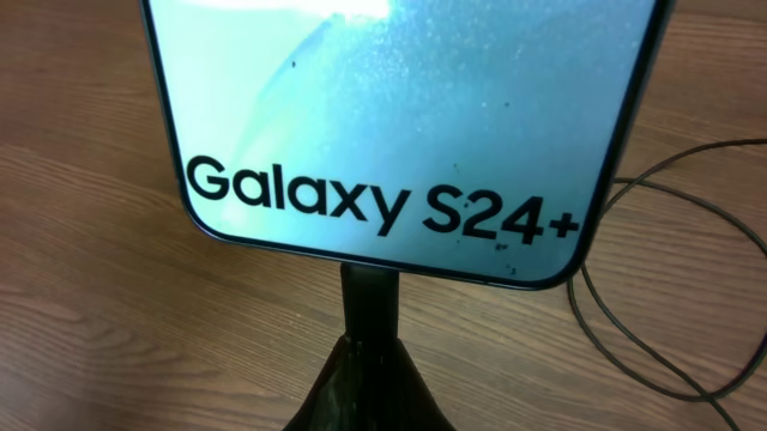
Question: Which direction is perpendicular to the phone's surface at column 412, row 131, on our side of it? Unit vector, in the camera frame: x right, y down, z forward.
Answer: [-0.17, 0.41, -0.90]

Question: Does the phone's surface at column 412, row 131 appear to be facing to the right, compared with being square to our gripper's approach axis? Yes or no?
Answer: no

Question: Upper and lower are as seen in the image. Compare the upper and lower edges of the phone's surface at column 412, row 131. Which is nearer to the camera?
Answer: the upper edge

